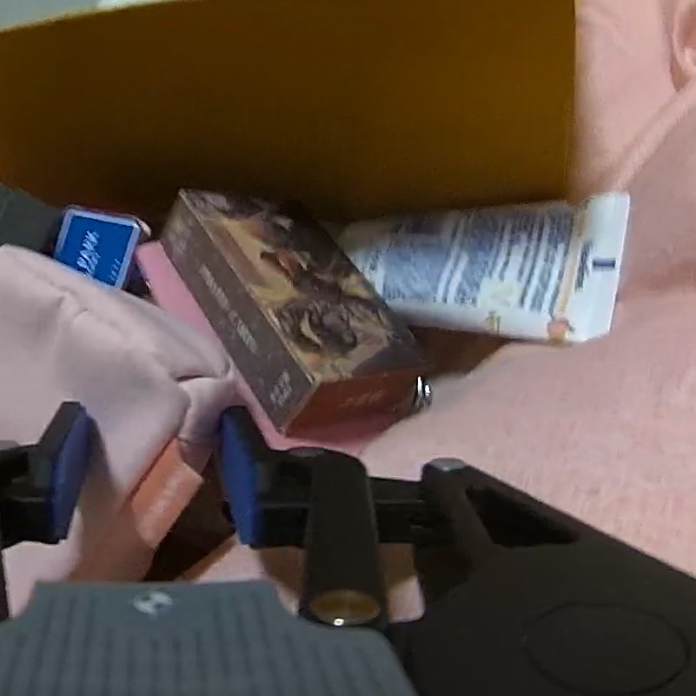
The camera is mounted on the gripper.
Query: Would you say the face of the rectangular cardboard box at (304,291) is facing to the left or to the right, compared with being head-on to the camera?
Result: Right
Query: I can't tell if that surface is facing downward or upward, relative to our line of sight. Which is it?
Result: Up
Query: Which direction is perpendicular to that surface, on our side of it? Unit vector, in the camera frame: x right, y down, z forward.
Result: [0.44, -0.69, -0.58]
